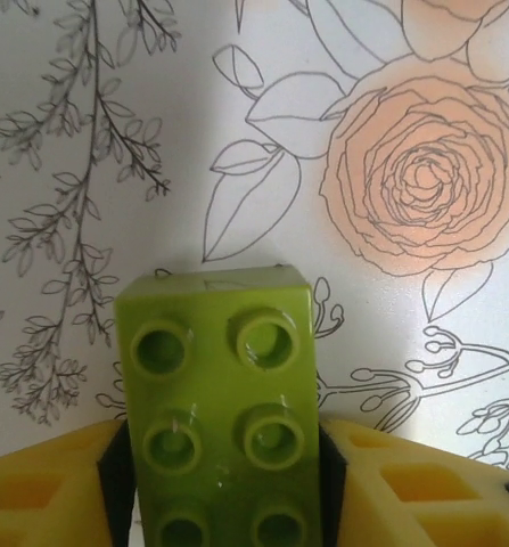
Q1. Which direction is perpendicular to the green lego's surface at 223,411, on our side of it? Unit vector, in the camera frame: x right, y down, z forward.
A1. x=0.07, y=0.16, z=-0.98

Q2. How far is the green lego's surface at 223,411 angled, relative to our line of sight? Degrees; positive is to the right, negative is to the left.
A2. 0

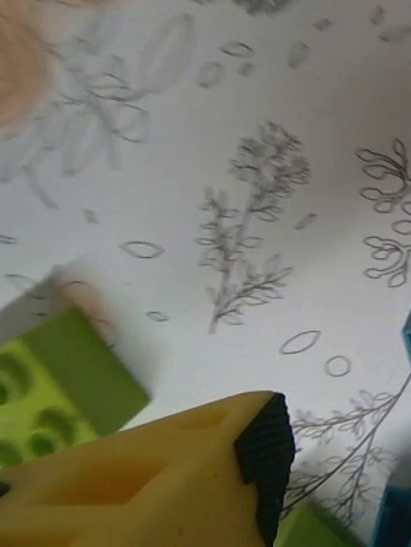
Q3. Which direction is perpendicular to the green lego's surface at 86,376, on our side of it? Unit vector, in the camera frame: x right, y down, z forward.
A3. x=0.67, y=-0.46, z=-0.58

